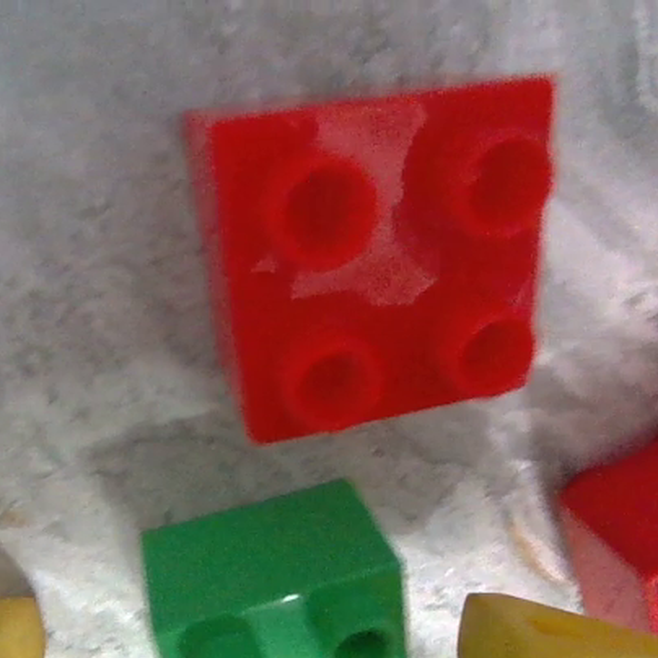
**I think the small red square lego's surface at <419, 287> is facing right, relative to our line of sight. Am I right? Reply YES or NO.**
YES

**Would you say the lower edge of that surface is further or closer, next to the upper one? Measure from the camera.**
further

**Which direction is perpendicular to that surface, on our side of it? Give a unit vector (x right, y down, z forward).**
x=0.32, y=0.29, z=-0.90

